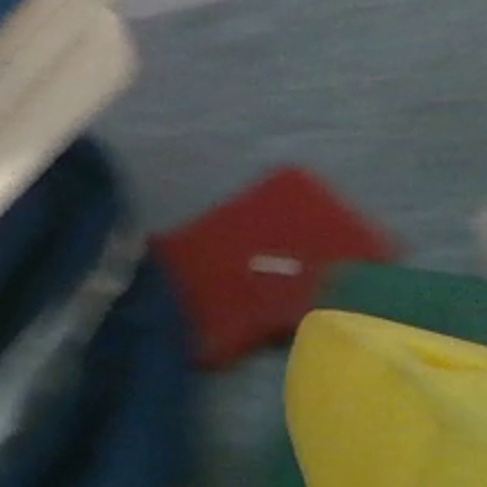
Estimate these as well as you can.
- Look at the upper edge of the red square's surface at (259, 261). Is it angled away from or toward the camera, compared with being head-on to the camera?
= away
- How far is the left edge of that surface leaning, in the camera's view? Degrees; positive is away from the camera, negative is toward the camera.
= 16
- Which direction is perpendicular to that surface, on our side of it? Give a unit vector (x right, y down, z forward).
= x=-0.23, y=-0.61, z=-0.76
